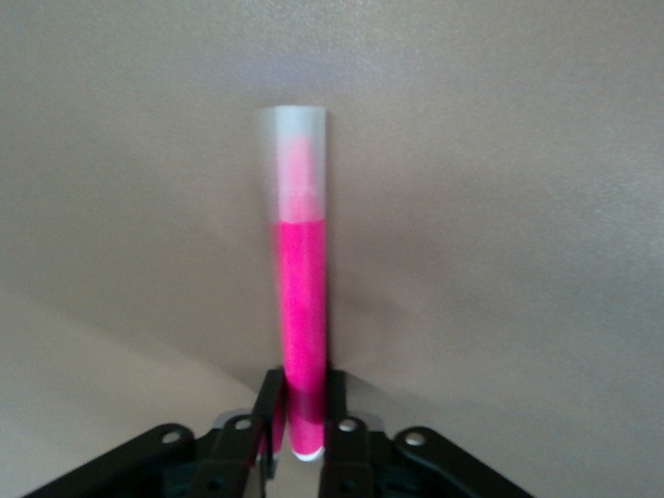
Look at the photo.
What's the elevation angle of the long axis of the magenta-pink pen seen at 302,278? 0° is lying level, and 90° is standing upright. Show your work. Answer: Ends: upper 297,106; lower 308,460
Axis, lower to upper (right, down, forward): [-0.01, -0.97, -0.26]
Up: [-0.18, 0.30, -0.94]
Result: 3°
